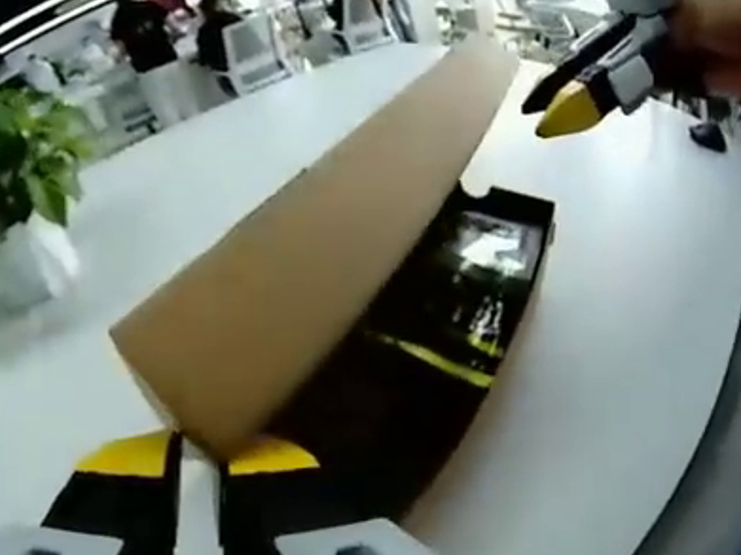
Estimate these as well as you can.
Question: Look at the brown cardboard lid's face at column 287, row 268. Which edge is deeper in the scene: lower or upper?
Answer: upper

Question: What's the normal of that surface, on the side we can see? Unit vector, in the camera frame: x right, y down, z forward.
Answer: x=0.29, y=-0.54, z=-0.79

